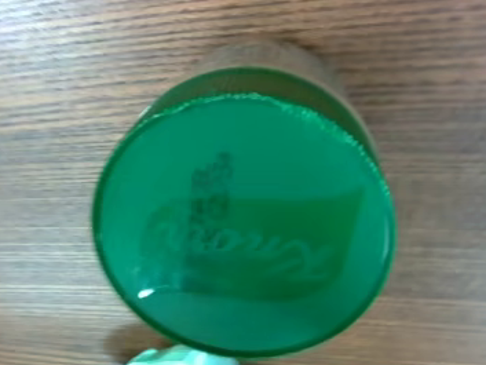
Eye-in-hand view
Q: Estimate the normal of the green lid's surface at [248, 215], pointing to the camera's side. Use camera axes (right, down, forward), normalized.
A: [-0.07, 0.36, -0.93]
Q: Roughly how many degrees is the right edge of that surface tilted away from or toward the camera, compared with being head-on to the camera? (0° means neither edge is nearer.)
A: Toward the camera by 4°.
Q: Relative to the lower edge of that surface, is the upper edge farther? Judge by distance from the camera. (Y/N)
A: N
